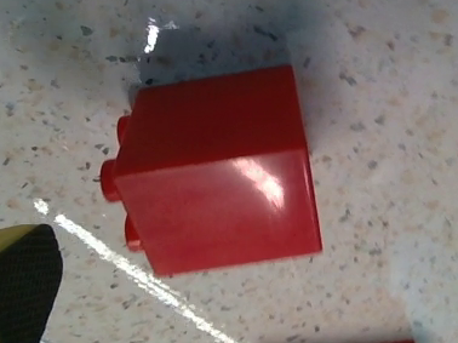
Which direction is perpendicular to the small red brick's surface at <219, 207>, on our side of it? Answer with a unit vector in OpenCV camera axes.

x=-0.02, y=0.65, z=-0.76

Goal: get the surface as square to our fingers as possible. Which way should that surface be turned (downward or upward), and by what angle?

turn it up by 3°

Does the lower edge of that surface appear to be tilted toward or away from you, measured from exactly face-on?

away

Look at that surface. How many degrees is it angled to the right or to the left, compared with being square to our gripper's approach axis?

right by 4°

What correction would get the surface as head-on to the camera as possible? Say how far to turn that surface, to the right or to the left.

turn it right by 2°

